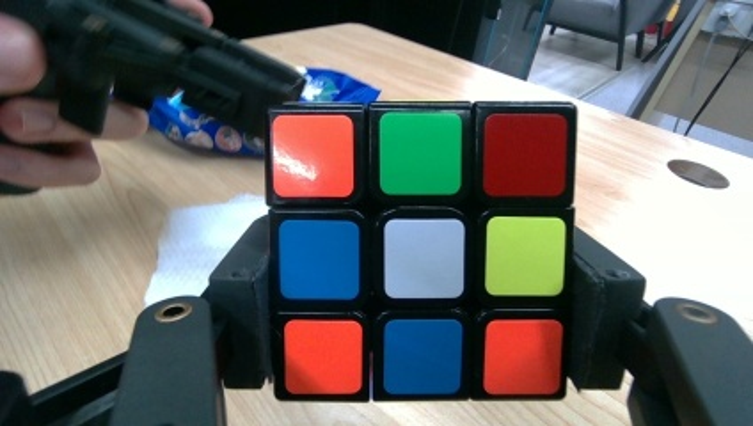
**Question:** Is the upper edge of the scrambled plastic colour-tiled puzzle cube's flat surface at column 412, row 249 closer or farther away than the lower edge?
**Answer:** Closer.

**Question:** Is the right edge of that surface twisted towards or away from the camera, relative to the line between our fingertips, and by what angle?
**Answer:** 0°.

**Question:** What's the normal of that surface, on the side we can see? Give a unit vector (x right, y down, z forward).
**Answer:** x=0.00, y=0.13, z=-0.99

